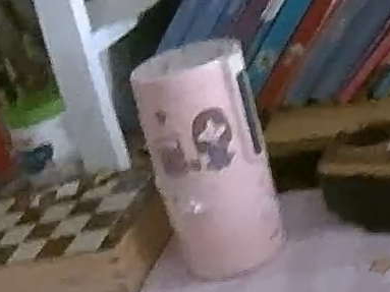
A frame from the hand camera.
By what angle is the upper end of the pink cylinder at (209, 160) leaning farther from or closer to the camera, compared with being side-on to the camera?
Closer by 20 degrees
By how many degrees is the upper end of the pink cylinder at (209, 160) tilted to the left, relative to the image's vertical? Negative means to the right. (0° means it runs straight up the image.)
14
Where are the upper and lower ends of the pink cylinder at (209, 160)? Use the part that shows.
(183, 45) and (240, 275)
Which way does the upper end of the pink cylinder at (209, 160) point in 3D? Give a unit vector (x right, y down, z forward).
x=-0.25, y=-0.91, z=-0.32
